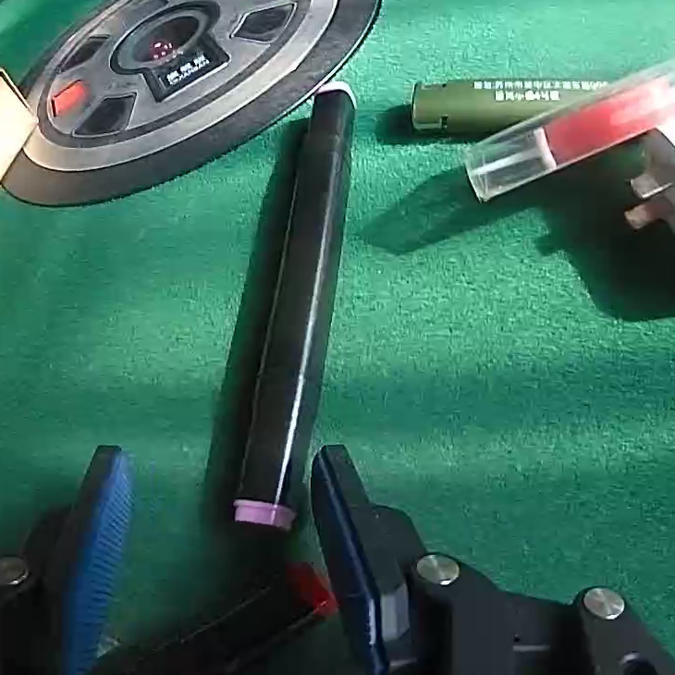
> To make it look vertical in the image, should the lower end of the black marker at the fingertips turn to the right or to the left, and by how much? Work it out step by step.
Ends: lower column 258, row 529; upper column 337, row 81
Result: turn it right by 10°
